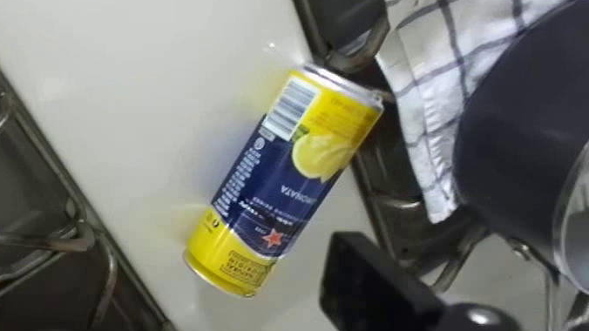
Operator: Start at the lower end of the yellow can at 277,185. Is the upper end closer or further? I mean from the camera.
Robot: Closer
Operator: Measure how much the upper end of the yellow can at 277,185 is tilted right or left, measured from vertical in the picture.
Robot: 33 degrees right
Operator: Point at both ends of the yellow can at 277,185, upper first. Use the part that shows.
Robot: 348,76 and 211,285
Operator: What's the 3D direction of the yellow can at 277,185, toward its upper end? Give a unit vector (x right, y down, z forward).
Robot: (0.51, -0.85, -0.14)
